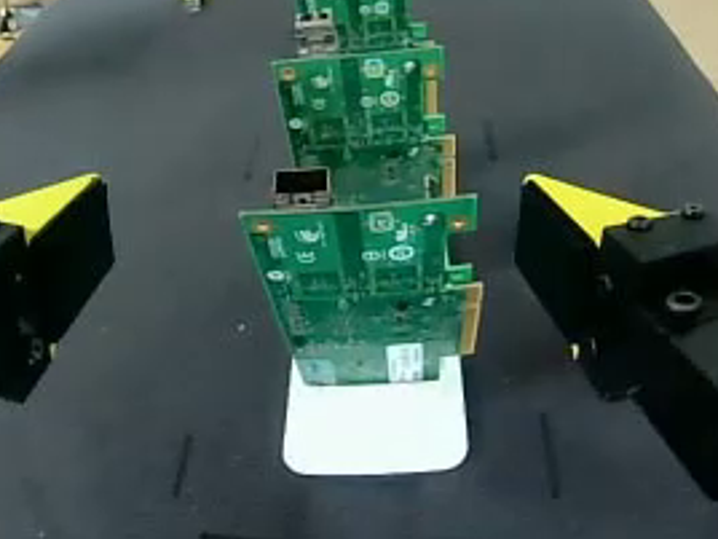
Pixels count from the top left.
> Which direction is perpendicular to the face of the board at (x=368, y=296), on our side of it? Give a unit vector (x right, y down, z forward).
[0.00, 0.82, -0.58]
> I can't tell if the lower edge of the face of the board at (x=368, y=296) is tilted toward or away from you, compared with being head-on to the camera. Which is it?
away
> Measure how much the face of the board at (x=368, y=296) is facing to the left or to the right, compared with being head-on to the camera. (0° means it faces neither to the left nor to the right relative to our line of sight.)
right by 1 deg
